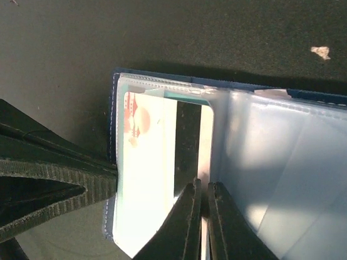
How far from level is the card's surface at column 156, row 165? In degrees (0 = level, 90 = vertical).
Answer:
3 deg.
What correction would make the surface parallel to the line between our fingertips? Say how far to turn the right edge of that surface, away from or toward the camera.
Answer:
Turn it 34 deg away from the camera.
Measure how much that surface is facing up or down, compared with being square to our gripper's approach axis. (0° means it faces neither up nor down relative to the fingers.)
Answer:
21 deg up.
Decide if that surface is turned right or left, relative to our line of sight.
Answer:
Left.
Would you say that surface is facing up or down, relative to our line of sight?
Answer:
Down.
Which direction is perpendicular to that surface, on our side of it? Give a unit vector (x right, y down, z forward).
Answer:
x=-0.65, y=0.14, z=-0.75
